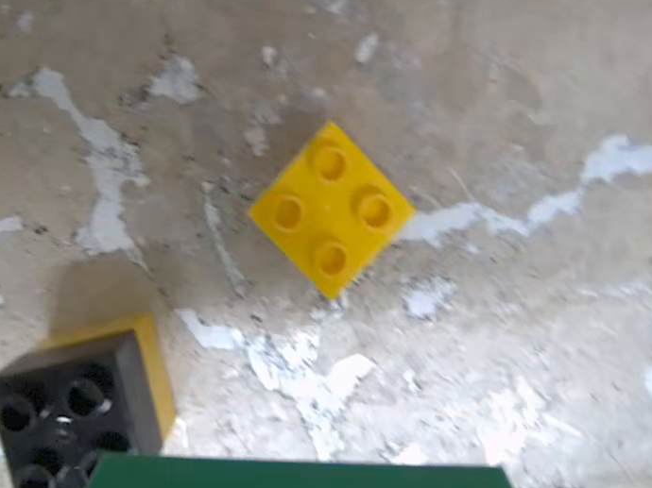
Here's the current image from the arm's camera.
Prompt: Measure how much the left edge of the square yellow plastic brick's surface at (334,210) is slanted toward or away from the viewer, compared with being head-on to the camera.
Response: 2 degrees toward

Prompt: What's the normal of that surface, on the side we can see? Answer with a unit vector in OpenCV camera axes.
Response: (0.02, 0.10, -0.99)

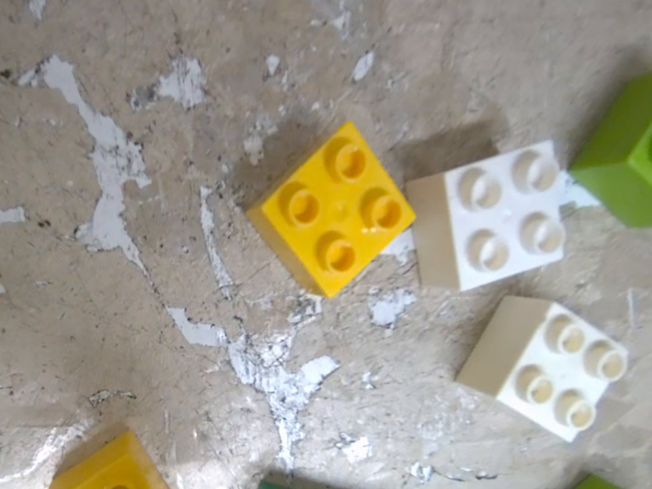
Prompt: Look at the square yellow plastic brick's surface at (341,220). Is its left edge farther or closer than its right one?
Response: Closer

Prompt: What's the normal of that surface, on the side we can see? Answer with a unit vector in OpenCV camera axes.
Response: (0.39, -0.01, -0.92)

